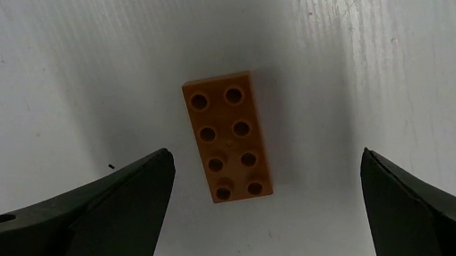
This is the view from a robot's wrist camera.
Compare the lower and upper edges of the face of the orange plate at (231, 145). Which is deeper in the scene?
Lower
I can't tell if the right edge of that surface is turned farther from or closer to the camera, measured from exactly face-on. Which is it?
Closer
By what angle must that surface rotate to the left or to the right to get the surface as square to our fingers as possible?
0°
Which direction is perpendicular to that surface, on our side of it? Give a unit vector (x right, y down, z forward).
x=-0.14, y=0.35, z=-0.93
